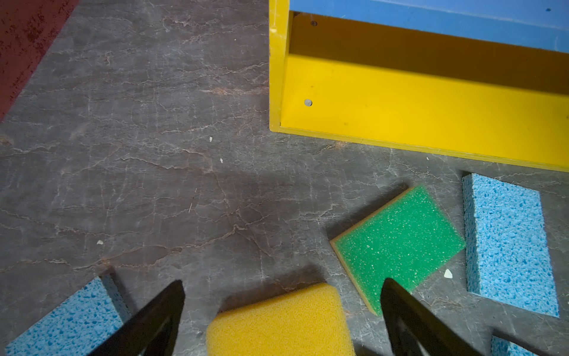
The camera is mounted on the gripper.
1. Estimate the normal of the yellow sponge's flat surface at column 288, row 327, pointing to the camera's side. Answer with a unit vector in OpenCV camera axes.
(0.09, -0.36, -0.93)
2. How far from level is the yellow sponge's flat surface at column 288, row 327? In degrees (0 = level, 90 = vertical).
3°
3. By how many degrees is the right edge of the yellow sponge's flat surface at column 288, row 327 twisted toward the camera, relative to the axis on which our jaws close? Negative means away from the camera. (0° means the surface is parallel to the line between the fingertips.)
-4
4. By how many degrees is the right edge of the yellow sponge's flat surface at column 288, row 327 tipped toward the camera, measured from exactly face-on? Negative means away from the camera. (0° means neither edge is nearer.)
-6
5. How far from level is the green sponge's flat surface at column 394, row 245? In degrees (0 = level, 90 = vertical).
1°
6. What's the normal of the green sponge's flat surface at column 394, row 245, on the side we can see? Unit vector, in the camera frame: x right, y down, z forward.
(0.06, -0.30, -0.95)
